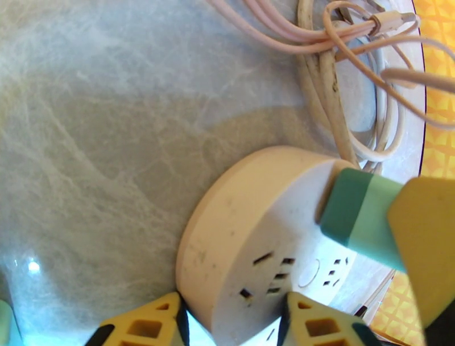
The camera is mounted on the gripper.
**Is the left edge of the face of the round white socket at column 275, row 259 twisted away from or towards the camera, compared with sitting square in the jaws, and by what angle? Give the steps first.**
Normal (right, down, forward): (0.52, 0.25, -0.82)
Line between the fingertips: (1.00, 0.00, 0.00)
Result: Towards by 31 deg

